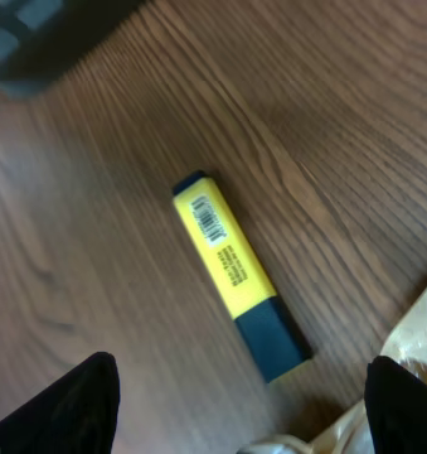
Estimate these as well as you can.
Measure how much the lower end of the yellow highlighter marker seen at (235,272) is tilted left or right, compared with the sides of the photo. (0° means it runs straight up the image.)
Right by 29°
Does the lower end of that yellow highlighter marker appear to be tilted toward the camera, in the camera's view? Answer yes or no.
Yes
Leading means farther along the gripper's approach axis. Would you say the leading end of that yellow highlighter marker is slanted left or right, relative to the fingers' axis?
Left
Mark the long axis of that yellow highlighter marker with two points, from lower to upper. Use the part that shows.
(289,370) and (183,178)
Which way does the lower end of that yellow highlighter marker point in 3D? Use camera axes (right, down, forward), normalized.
x=0.44, y=0.80, z=-0.41
